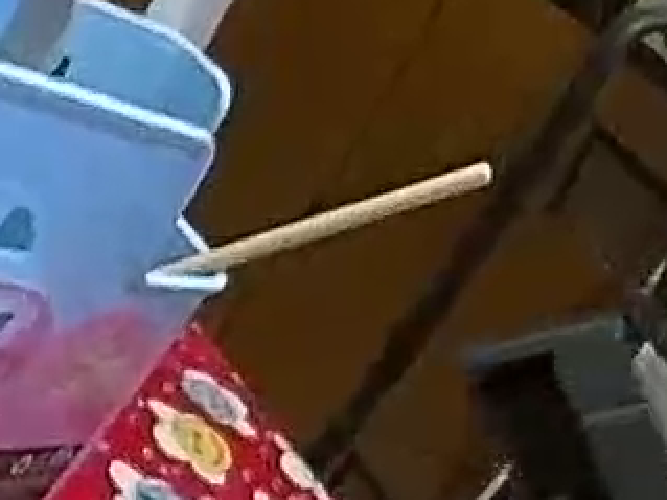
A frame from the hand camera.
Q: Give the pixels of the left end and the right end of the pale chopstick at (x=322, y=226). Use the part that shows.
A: (x=150, y=281) and (x=492, y=171)
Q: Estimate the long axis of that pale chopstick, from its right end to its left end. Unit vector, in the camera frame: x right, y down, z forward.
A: x=-0.96, y=0.29, z=0.05
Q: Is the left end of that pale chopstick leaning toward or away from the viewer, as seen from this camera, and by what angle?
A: away from the viewer by 3°
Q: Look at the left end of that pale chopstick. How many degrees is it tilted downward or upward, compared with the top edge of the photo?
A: downward by 18°
